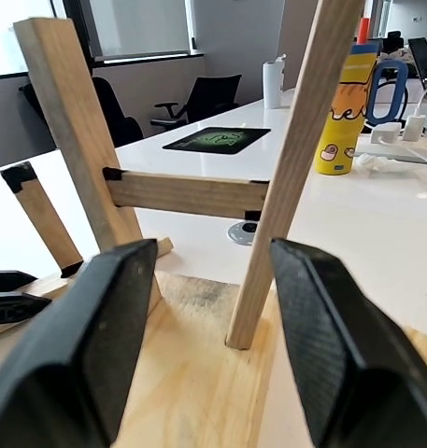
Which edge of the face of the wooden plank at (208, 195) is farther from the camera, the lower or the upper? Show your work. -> Normal (right, down, forward): (-0.31, 0.35, -0.88)
Result: Lower
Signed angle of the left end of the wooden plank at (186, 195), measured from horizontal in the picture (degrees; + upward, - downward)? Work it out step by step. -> Ends: left (103, 187); right (265, 202)
Result: 6
